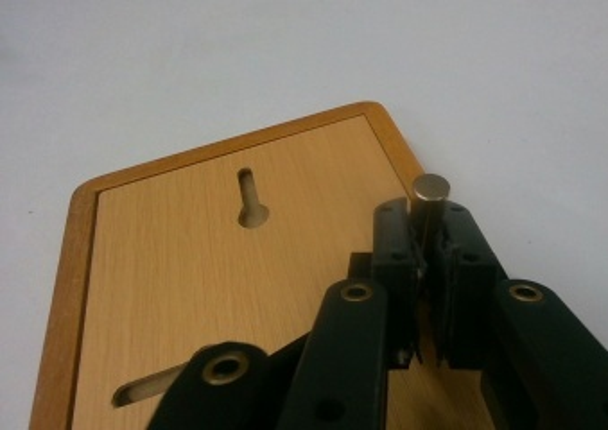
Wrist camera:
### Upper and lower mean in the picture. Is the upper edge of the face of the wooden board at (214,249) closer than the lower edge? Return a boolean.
false

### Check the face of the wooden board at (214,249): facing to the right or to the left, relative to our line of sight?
left

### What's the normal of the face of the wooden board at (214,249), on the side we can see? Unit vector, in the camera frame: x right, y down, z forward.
(-0.21, -0.60, -0.77)

